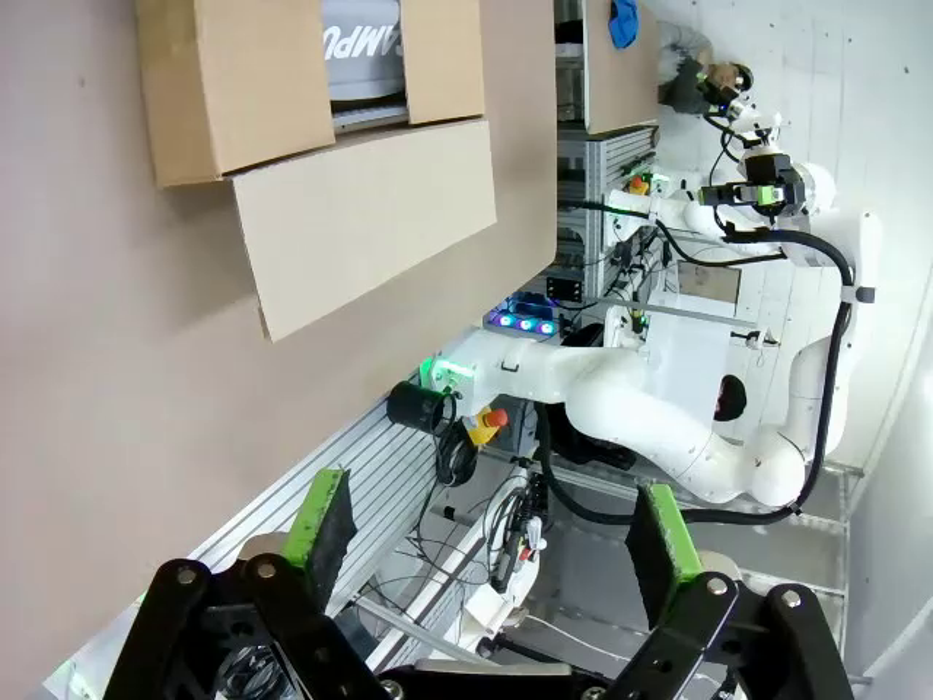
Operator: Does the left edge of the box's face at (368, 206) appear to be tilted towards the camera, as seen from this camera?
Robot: Yep
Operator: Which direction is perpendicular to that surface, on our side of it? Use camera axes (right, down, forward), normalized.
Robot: [0.86, 0.18, -0.48]
